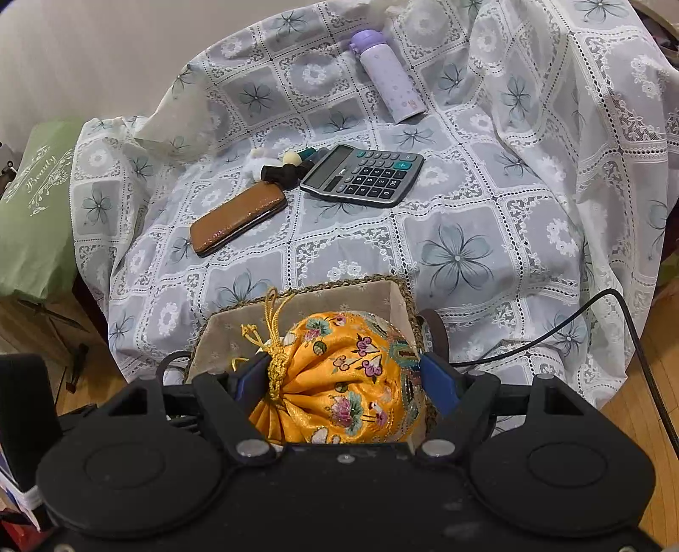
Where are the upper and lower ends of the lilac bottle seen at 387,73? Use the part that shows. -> 361,30 and 411,117
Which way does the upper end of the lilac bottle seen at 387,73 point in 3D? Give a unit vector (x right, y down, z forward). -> x=-0.45, y=-0.86, z=-0.25
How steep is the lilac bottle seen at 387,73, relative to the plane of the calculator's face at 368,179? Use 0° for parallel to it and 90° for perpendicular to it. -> 55°.
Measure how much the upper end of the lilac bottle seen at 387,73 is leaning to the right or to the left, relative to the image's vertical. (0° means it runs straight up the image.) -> Left by 30°.
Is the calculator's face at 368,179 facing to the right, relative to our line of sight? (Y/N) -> N
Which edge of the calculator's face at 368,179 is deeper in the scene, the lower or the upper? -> Upper.
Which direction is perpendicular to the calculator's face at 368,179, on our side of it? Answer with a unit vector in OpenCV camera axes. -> x=-0.27, y=-0.60, z=-0.75
